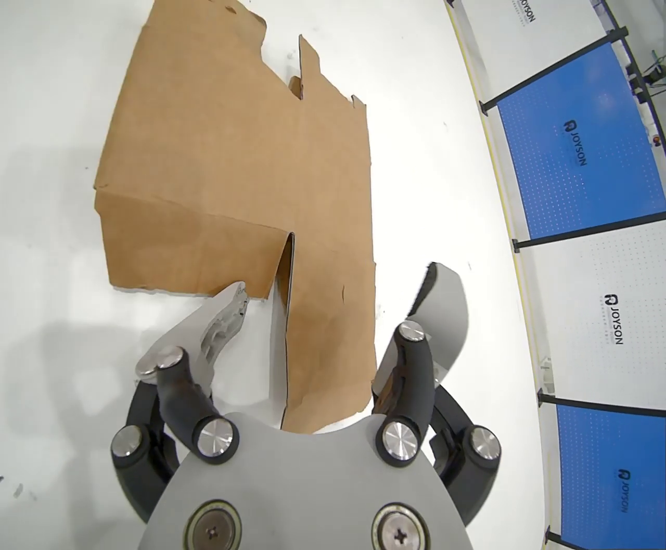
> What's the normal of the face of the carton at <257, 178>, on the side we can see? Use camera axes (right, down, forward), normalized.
[0.65, -0.10, -0.75]
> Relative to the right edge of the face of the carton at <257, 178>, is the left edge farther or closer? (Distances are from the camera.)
Closer
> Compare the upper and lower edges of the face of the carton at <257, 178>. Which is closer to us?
The lower edge
